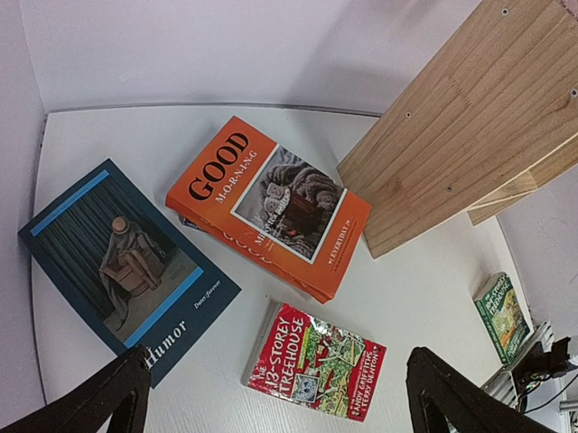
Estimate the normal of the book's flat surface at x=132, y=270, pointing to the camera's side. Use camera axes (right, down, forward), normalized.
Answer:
(0.37, -0.41, -0.84)
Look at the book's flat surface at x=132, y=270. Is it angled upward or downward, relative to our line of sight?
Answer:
up
